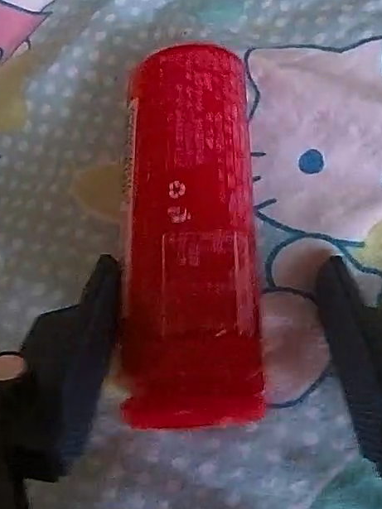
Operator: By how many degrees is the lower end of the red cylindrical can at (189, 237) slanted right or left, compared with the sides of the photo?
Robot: 1° left
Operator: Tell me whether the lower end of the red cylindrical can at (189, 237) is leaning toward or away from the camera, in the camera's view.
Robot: Toward
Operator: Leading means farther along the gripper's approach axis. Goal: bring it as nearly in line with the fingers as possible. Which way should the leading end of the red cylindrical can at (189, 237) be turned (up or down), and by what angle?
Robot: Turn it 48° down
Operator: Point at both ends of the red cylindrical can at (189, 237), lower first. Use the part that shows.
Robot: (188, 429) and (193, 43)
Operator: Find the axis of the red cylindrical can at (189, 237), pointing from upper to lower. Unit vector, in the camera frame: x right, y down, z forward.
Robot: (-0.01, 0.97, -0.26)
